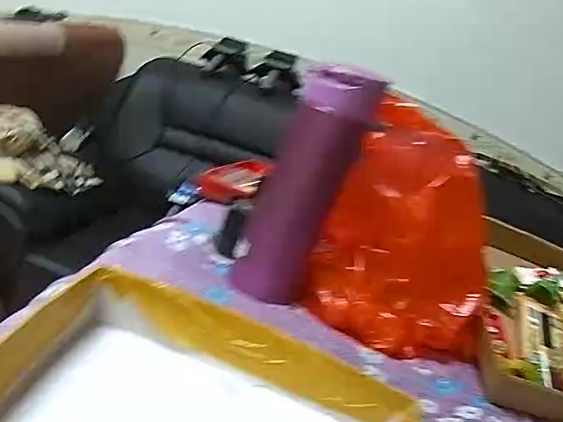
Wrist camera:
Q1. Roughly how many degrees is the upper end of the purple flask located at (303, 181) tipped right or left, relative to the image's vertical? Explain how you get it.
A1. Ends: upper (353, 67); lower (256, 298)
Result: 23° right

